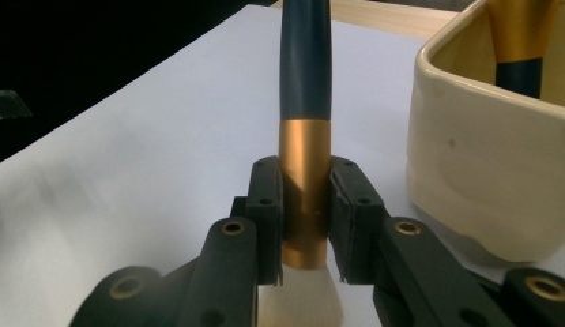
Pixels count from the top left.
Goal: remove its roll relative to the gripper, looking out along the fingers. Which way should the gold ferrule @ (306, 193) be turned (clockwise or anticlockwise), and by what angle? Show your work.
Ends: upper (306, 120); lower (305, 269)
Axis, lower to upper (right, down, forward): x=0.00, y=-0.99, z=-0.12
Fingers: x=-0.03, y=-0.31, z=0.95
Result: Turn it 1° clockwise.

